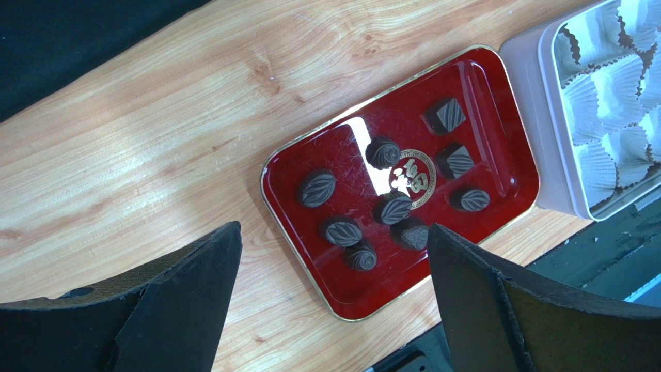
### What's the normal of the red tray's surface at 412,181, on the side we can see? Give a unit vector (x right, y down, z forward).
[0.25, 0.14, -0.96]

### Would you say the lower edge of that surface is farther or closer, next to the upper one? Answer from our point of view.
Farther

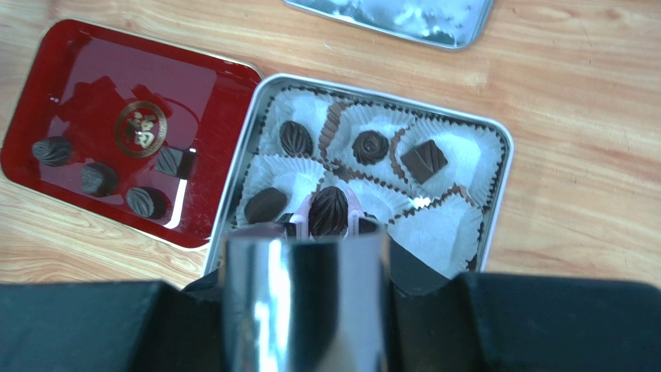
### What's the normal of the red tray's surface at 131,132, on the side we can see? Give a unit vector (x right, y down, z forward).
[-0.13, -0.10, -0.99]

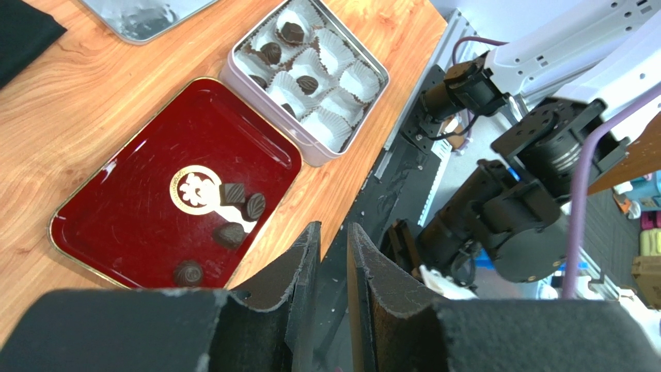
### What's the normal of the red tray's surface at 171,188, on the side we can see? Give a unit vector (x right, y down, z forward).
[0.51, -0.23, -0.83]

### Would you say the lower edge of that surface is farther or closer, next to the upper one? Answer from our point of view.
Closer

